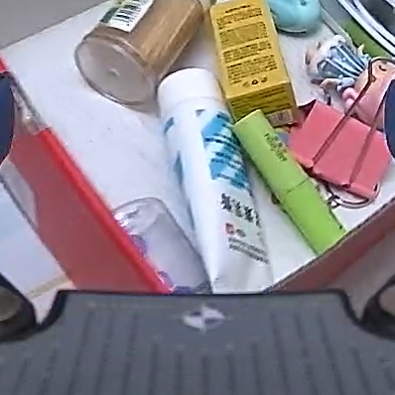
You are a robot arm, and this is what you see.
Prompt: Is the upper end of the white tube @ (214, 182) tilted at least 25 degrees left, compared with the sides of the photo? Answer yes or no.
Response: no

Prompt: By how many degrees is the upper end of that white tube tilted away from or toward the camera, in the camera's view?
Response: 27 degrees away

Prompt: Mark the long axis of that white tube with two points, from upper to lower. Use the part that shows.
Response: (180, 70) and (248, 294)

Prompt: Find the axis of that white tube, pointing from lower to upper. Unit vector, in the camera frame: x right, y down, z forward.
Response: [-0.24, -0.87, 0.43]

